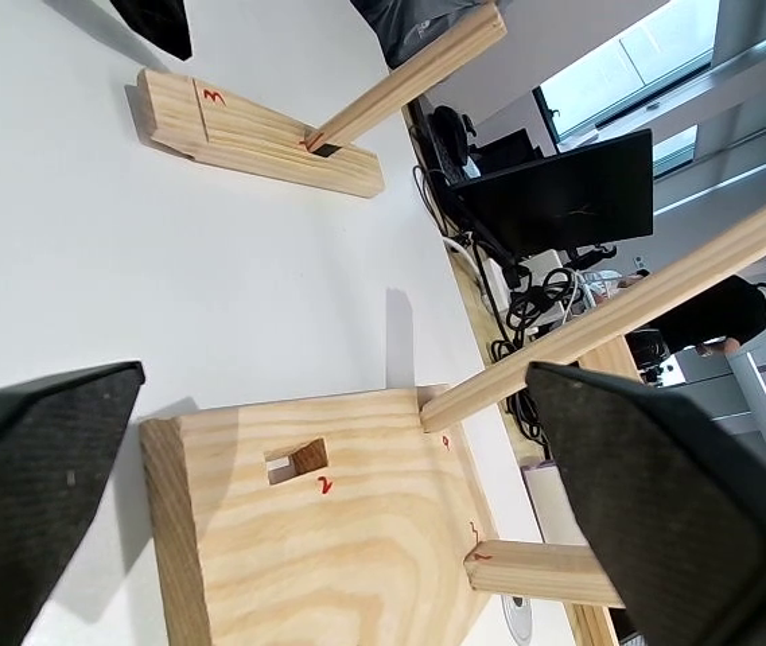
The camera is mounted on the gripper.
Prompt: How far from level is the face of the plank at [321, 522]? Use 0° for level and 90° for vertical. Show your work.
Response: Normal (right, down, forward): [0.82, -0.38, -0.44]
Up: [0.82, -0.37, -0.44]
Result: 1°

